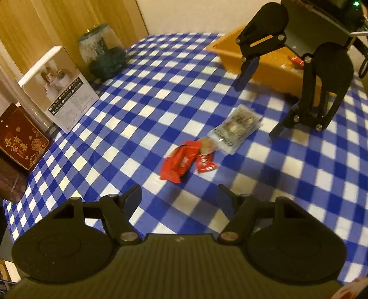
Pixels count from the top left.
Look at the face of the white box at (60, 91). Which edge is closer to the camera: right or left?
The left edge
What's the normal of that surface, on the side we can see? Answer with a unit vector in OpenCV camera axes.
(0.80, 0.37, -0.47)
